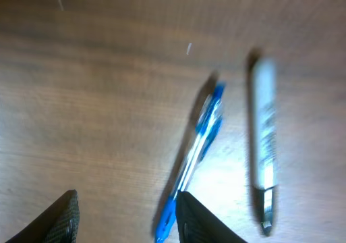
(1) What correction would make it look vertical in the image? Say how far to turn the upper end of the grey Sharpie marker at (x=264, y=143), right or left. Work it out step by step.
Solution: Ends: upper (x=261, y=57); lower (x=267, y=235)
Result: Turn it right by 2 degrees
